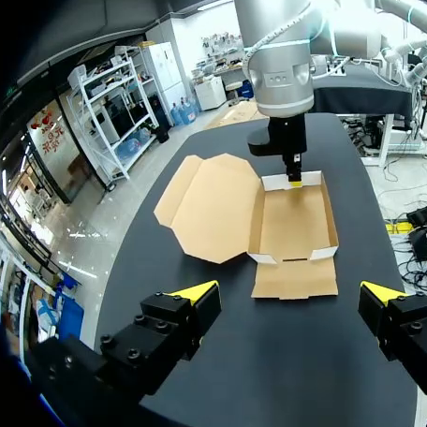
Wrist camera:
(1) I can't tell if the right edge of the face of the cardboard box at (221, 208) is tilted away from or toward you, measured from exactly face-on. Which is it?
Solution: away from me
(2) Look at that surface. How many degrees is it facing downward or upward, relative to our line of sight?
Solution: upward by 35 degrees
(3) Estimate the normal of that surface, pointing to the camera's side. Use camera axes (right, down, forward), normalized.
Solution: [0.18, -0.55, -0.82]
